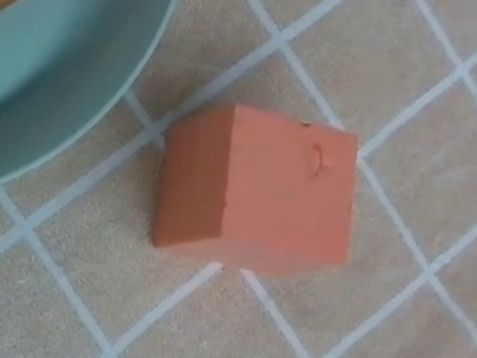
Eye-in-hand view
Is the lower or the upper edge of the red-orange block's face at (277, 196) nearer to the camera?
lower

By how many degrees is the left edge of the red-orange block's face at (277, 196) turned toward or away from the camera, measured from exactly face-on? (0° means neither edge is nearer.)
34 degrees toward

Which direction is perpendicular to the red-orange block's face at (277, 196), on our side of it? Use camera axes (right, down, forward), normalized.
[0.53, -0.14, -0.84]

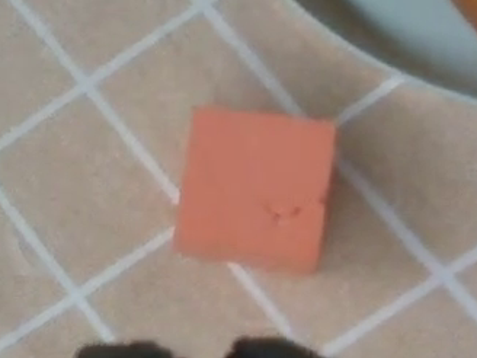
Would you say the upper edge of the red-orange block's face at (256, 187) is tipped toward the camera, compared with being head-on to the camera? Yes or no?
no

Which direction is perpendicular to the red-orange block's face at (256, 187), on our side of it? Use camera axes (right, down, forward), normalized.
[0.04, -0.20, -0.98]

